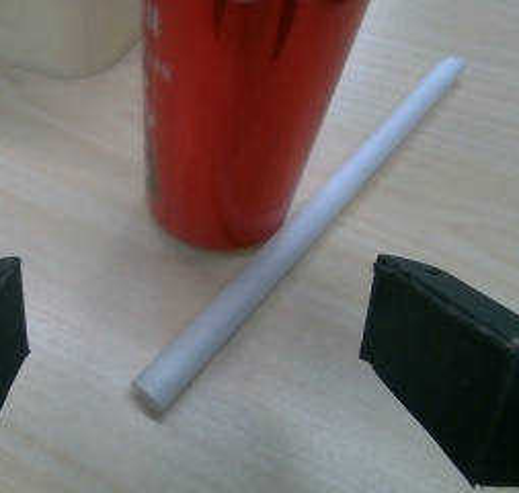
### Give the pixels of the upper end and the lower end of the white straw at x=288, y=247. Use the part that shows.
x=460, y=58 and x=145, y=404

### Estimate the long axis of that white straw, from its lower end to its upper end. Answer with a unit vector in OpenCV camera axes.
[0.57, -0.61, 0.56]

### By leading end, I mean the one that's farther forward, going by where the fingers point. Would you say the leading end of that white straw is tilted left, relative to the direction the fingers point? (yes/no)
No

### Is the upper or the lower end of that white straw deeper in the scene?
The upper end

